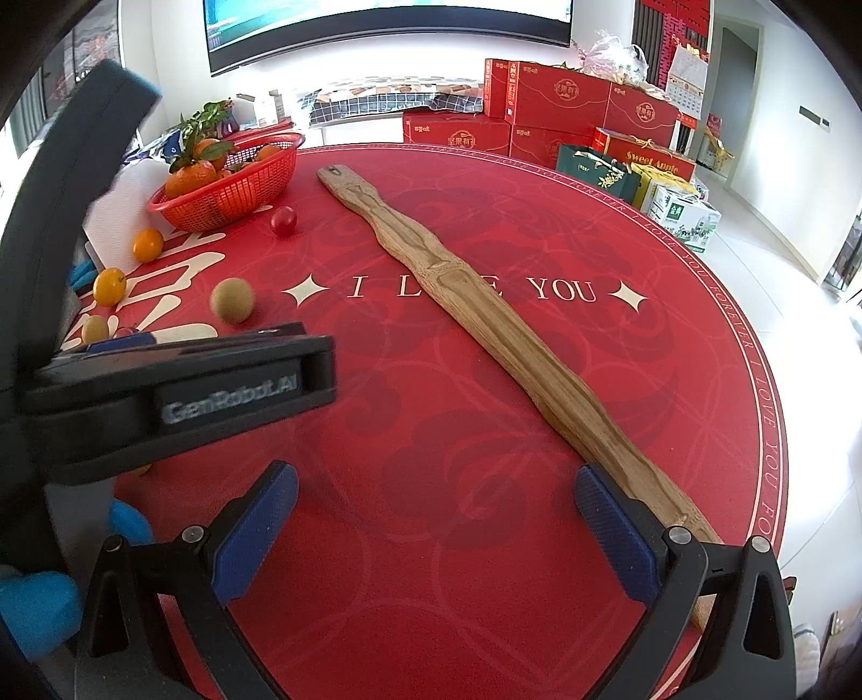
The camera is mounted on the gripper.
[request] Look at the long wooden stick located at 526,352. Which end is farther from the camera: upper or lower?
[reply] The upper end
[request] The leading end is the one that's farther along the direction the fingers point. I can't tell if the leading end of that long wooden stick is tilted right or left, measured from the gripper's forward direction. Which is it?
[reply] Left
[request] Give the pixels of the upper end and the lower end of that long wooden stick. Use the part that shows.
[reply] 318,170 and 703,557
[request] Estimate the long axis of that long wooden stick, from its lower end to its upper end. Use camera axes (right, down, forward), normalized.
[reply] [-0.54, -0.65, 0.54]
